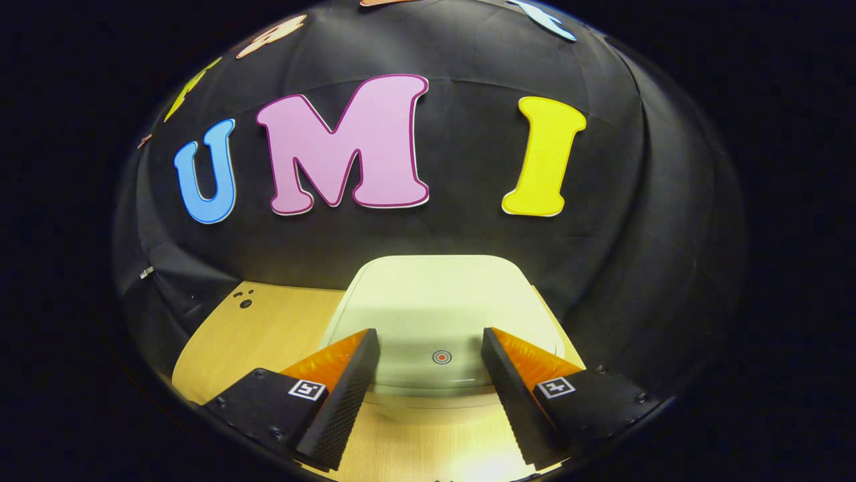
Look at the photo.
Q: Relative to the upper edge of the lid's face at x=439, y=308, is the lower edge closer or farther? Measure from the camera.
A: Closer.
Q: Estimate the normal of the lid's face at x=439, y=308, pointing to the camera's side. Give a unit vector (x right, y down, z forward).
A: (-0.02, -0.91, -0.41)
